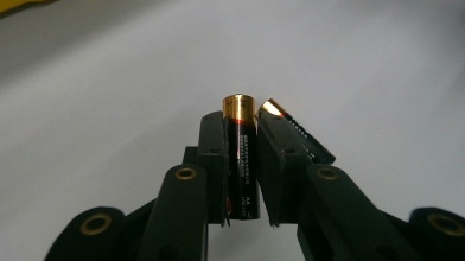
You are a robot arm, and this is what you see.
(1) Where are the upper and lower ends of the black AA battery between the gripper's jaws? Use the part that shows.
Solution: (239,94) and (245,218)
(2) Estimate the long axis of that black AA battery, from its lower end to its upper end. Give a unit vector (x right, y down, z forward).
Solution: (-0.03, -0.95, 0.30)
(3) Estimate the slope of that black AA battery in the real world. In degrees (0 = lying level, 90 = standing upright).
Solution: 7 deg
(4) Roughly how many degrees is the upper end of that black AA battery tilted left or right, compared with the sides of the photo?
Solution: left by 3 deg
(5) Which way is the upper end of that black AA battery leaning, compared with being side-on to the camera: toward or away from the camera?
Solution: away from the camera
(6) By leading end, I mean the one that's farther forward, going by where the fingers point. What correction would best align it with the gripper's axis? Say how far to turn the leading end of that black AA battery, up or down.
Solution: turn it down by 53 deg
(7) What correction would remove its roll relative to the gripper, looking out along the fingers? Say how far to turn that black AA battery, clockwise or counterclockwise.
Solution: turn it clockwise by 1 deg
